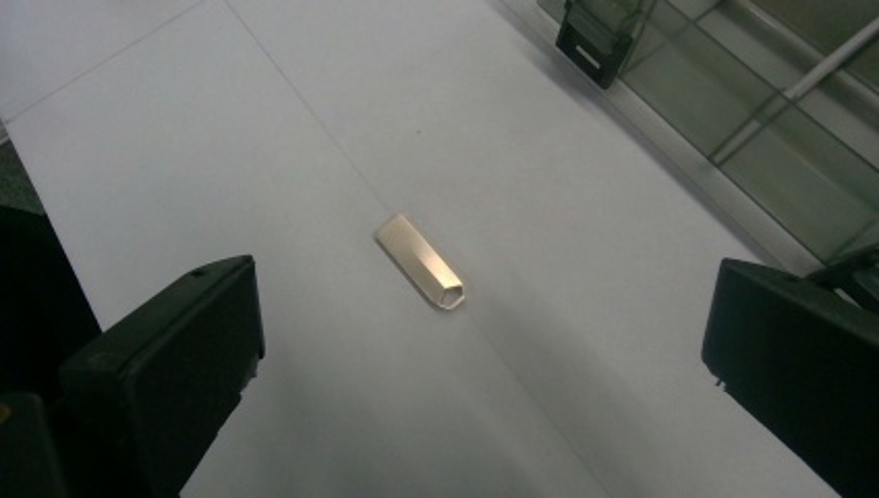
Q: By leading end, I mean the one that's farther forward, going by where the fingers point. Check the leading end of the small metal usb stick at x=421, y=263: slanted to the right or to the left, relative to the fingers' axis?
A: left
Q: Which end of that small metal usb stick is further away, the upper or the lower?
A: upper
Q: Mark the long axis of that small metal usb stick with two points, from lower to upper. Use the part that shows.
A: x=458, y=305 and x=385, y=222
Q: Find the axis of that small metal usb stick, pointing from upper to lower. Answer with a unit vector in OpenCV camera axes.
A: (0.64, 0.71, -0.28)
